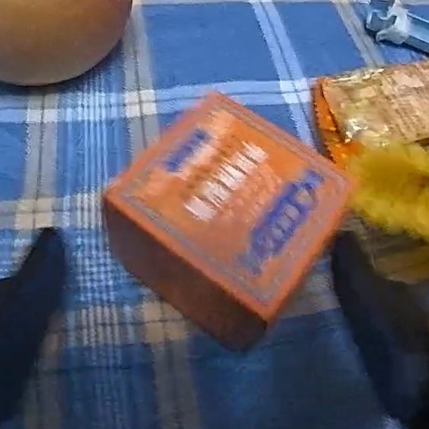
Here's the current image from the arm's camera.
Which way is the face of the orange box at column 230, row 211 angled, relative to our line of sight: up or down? up
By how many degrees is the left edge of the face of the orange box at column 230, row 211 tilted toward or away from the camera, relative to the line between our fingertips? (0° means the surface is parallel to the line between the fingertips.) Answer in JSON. {"direction": "none", "degrees": 0}
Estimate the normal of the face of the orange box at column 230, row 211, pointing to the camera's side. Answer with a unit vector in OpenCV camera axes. (0.05, -0.46, -0.89)
